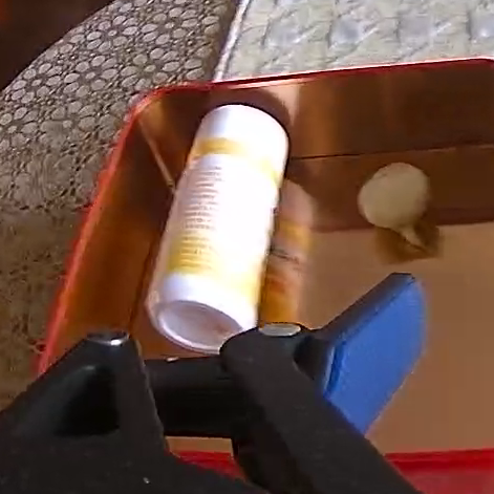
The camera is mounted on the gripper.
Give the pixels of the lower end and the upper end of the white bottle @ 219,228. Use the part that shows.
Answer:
195,352 and 249,106
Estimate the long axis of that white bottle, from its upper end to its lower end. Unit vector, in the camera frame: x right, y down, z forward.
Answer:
x=-0.18, y=0.84, z=-0.51
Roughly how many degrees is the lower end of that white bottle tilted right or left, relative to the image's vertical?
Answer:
12° left
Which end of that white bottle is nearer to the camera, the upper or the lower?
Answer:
the lower end
